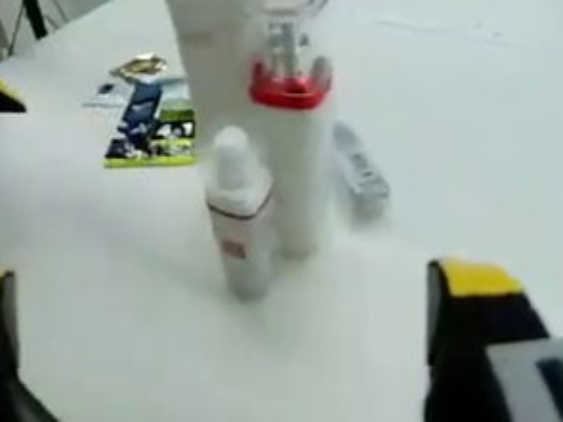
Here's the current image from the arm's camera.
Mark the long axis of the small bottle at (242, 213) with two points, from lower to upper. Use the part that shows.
(254, 299) and (230, 126)
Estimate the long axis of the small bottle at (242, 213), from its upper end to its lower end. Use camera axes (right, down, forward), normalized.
(0.05, 0.73, 0.68)
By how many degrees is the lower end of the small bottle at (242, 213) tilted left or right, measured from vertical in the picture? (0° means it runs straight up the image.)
8° right
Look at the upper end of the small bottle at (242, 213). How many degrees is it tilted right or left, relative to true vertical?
2° right
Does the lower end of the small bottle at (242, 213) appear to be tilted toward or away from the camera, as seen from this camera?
Away
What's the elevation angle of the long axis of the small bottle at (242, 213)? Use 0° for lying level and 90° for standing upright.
83°
